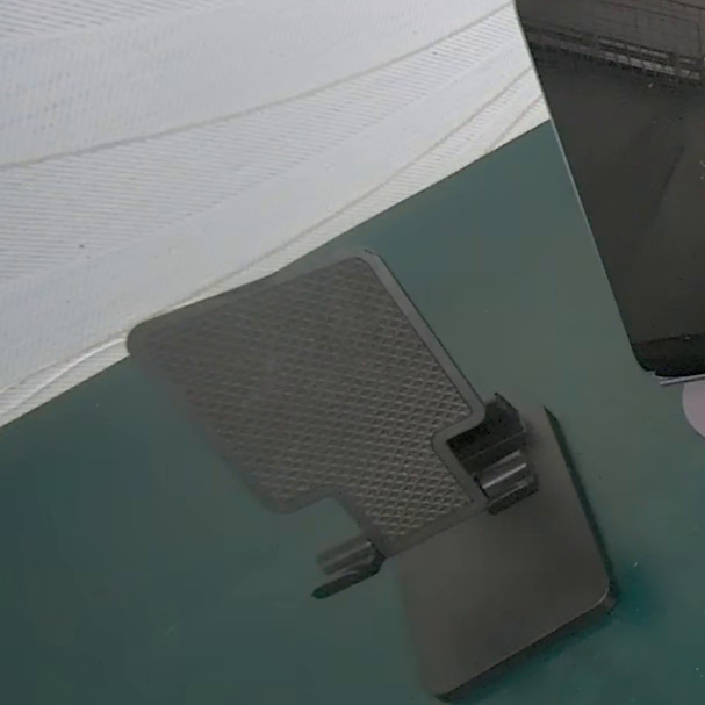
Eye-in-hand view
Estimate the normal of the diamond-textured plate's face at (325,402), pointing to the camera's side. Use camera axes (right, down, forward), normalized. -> x=-0.19, y=0.21, z=-0.96
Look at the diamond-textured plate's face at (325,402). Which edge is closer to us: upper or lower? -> The upper edge.
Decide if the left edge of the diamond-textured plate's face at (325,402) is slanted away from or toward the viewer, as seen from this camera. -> Away.
